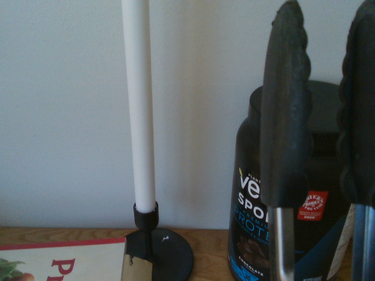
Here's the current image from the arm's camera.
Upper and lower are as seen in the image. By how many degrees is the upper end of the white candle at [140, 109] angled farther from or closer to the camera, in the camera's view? closer to the camera by 29°
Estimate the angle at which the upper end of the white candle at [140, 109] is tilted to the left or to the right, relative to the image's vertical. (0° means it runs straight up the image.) to the left by 4°
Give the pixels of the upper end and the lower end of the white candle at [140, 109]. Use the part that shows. [134, 0] and [147, 212]
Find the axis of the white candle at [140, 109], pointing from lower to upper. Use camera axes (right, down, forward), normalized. x=0.01, y=-0.85, z=-0.52
